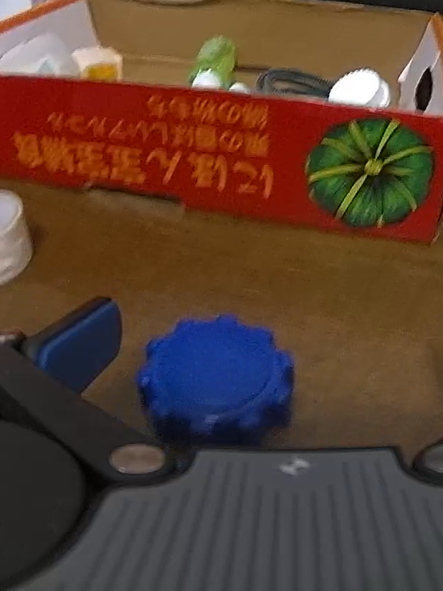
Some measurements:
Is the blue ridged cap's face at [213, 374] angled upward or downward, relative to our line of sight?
Upward.

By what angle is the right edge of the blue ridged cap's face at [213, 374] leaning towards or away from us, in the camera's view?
Towards us by 4°.

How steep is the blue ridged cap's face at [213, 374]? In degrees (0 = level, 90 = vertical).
3°.

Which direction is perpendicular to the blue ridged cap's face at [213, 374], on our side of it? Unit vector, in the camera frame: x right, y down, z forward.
[-0.04, -0.76, -0.65]

